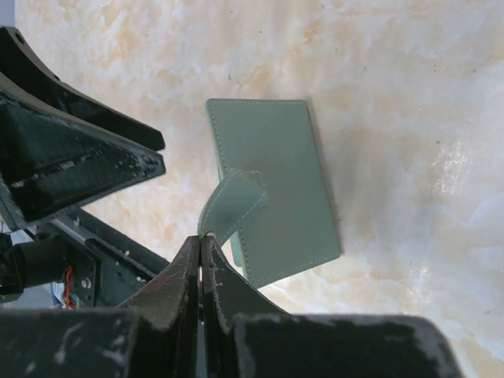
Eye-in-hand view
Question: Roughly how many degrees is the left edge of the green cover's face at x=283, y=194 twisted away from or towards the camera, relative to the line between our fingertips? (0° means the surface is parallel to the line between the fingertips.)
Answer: 30 degrees towards the camera

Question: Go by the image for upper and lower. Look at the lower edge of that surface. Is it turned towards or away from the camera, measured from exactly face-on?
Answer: towards the camera

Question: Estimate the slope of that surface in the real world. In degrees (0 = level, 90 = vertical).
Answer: 76 degrees

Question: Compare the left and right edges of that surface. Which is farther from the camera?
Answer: the right edge

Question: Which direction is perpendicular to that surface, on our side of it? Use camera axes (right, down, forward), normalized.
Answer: x=0.61, y=-0.18, z=-0.78

